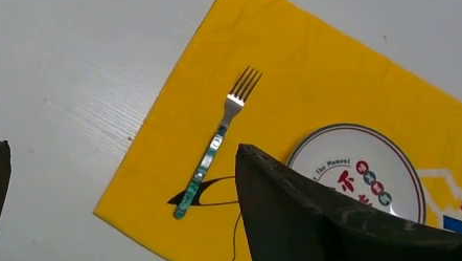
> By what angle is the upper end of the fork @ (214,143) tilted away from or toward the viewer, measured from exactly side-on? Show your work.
Ends: upper (252,67); lower (177,219)
Axis, lower to upper (right, down, forward): [0.41, -0.85, 0.33]
Result: away by 17°
